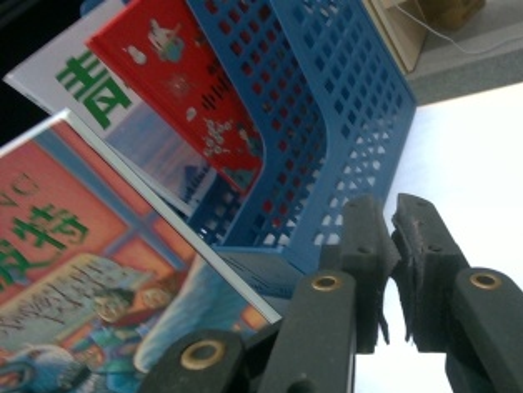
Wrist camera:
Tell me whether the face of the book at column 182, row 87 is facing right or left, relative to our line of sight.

Right

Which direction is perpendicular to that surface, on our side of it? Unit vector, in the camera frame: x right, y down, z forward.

[0.65, 0.09, -0.76]

